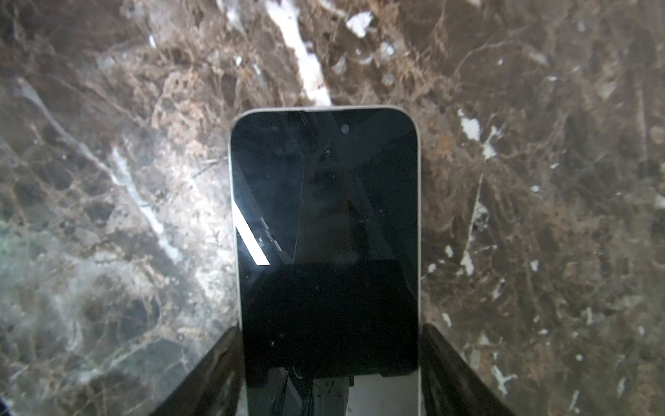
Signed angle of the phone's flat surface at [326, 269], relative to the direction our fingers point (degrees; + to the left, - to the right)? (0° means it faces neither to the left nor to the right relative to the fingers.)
-3
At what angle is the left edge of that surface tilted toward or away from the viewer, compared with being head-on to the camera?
toward by 2 degrees
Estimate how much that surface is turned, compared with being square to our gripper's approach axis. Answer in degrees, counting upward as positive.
24
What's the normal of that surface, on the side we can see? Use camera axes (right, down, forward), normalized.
(0.06, 0.06, -1.00)
